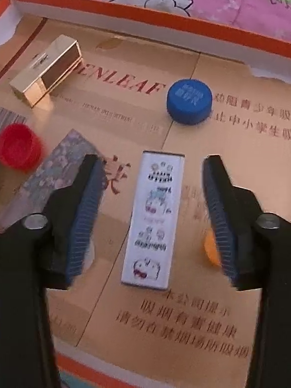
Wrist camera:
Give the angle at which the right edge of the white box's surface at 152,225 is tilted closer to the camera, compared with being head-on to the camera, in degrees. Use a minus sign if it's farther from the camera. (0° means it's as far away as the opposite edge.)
8
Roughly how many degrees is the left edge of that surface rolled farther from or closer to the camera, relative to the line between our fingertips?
Farther from the camera by 8°.
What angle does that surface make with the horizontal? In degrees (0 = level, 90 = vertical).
5°.
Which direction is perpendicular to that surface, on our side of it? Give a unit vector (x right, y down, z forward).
[-0.16, -0.17, -0.97]
